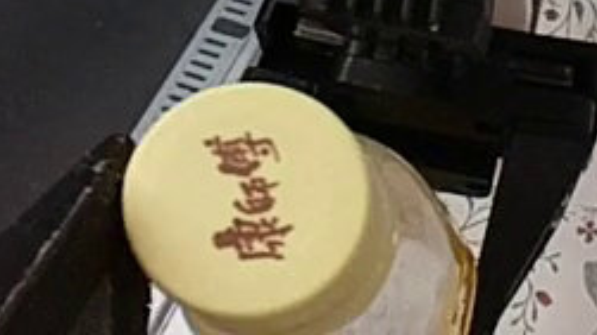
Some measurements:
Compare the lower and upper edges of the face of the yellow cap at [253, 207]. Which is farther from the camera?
Upper.
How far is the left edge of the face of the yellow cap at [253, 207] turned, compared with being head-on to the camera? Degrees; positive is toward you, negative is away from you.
-16
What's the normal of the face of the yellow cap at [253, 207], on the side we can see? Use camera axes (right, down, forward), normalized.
x=-0.23, y=-0.20, z=-0.95
